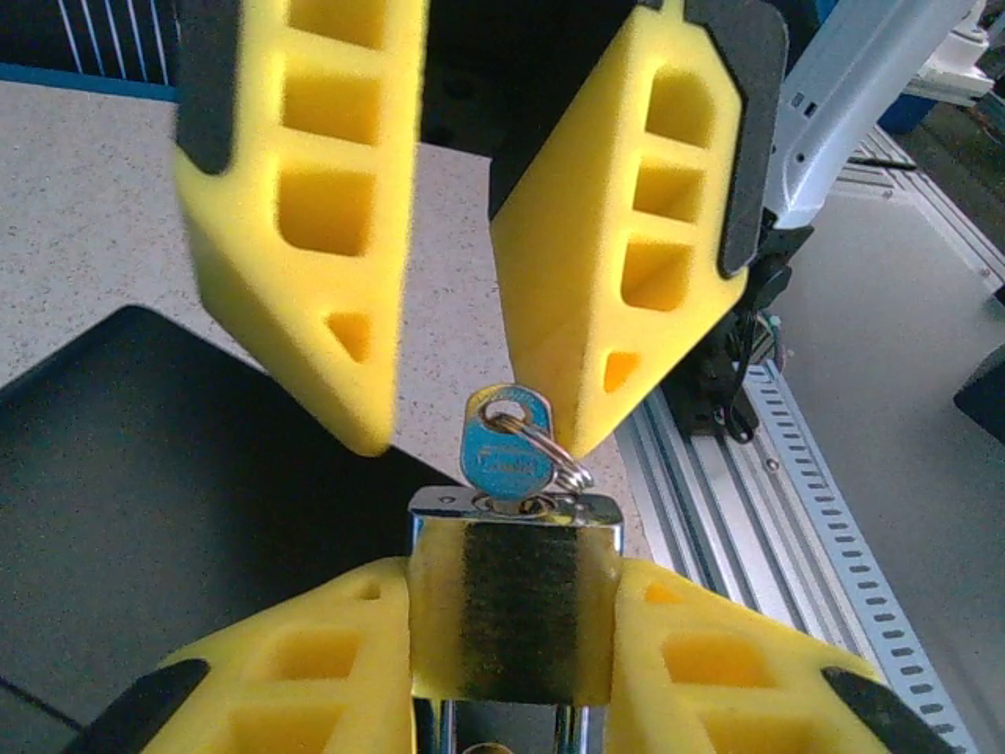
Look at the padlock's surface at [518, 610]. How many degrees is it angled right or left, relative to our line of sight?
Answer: 0°.
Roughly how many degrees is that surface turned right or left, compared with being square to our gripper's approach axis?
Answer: Left by 1°.
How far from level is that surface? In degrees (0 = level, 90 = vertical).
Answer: 43°.
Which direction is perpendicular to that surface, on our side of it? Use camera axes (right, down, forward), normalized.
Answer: x=-0.03, y=0.04, z=-1.00
